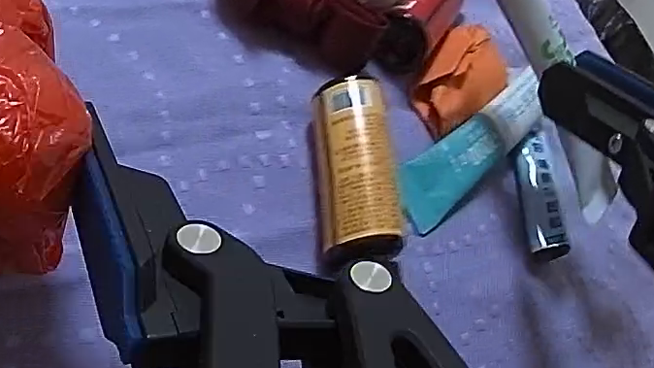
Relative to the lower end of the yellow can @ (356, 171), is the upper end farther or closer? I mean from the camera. Farther.
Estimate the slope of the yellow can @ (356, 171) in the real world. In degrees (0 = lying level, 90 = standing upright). 1°.
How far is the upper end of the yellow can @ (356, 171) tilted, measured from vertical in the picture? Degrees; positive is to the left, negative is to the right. 7
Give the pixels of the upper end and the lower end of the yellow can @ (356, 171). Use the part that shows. (341, 79) and (365, 264)
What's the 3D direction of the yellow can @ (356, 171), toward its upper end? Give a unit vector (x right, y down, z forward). [-0.13, -0.91, 0.40]
